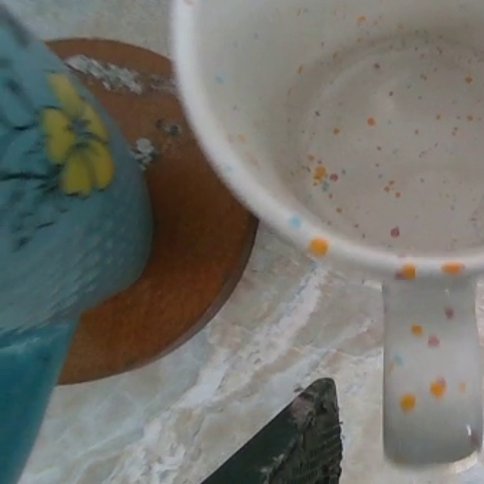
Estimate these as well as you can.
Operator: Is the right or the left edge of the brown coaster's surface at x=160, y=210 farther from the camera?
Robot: Left
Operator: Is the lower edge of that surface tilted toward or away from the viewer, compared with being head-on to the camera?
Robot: Toward
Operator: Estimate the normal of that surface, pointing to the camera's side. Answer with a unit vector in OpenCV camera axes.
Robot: [-0.27, -0.11, -0.96]
